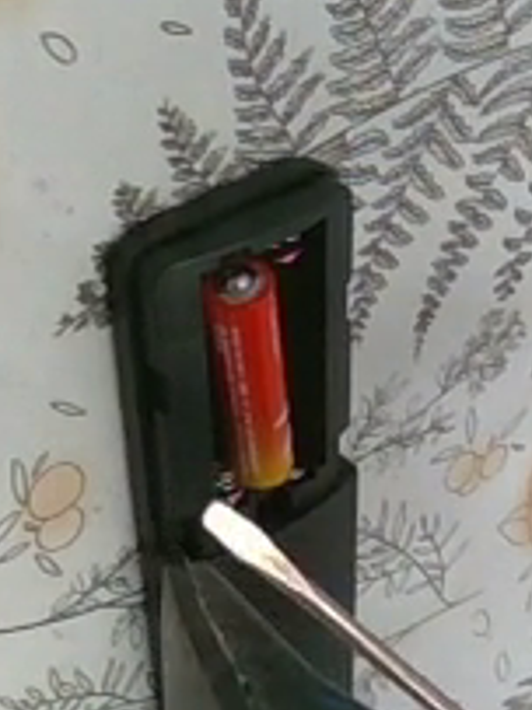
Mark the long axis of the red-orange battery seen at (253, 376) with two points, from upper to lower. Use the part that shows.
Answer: (238, 262) and (268, 490)
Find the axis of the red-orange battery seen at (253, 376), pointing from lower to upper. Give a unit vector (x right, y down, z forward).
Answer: x=-0.10, y=-0.77, z=-0.63
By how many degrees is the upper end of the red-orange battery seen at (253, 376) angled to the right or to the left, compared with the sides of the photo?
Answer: 8 degrees to the left
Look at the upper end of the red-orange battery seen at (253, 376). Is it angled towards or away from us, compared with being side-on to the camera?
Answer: towards us
